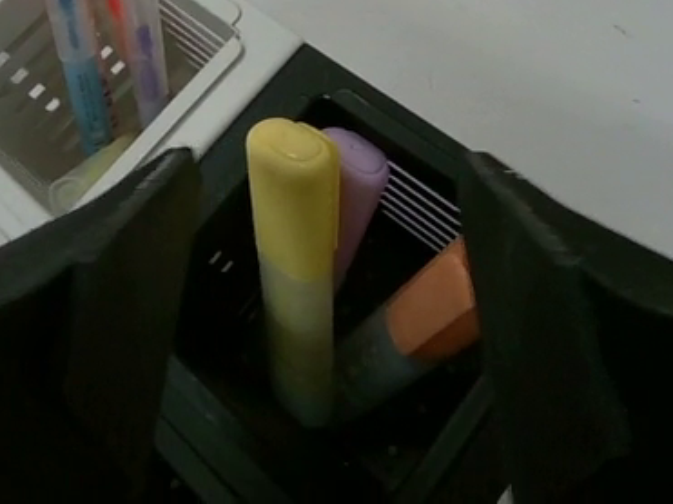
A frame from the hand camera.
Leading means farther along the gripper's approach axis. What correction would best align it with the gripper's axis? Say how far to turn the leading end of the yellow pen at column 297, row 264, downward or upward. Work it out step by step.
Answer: Ends: upper column 287, row 117; lower column 307, row 427
Axis, lower to upper (right, down, forward): x=-0.01, y=-0.66, z=-0.76
Fingers: x=0.00, y=-0.90, z=0.45
Result: Turn it down by 76°
